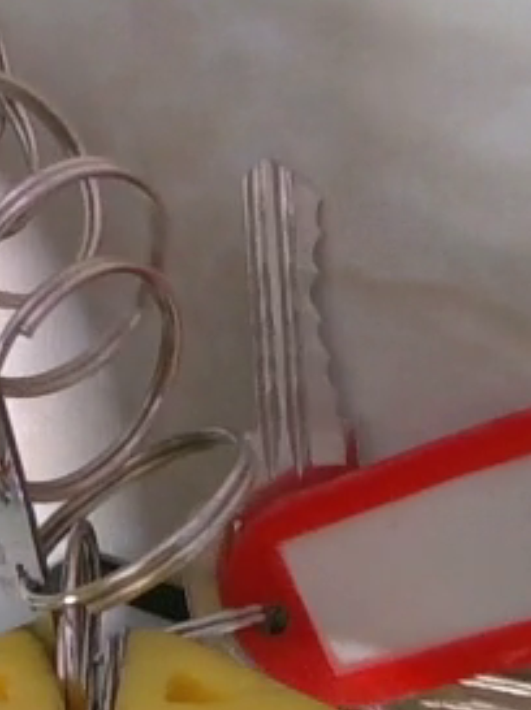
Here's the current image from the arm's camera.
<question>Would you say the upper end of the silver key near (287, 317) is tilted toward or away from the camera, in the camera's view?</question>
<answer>Toward.</answer>
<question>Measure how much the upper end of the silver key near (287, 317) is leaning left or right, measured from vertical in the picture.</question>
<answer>5° left.</answer>
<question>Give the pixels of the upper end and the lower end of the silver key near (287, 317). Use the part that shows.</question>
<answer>(273, 161) and (301, 475)</answer>
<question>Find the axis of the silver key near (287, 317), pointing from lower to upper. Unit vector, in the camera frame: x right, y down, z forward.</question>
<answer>x=-0.09, y=-0.97, z=-0.21</answer>
